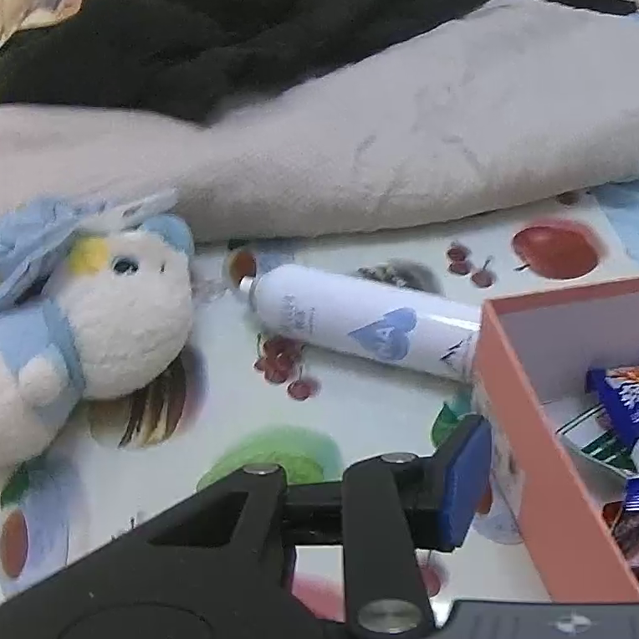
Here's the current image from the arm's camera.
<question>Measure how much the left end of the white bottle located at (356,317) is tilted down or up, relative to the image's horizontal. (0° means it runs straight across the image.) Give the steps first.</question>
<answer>Ends: left (238,287); right (476,345)
Result: Up by 14°</answer>
